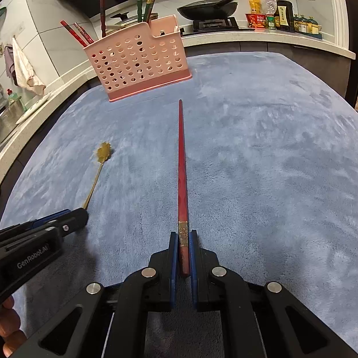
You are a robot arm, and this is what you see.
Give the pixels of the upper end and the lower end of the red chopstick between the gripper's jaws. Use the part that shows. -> column 180, row 99 and column 184, row 276
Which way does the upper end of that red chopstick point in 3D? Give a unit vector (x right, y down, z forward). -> (-0.01, -0.76, 0.64)
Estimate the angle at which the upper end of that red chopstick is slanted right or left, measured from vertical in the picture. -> Left by 1°
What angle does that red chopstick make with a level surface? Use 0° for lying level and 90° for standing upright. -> 1°
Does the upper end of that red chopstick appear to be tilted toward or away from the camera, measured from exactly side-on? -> Away from the camera
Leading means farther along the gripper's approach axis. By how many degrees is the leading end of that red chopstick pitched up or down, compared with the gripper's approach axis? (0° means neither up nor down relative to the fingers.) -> Up by 40°
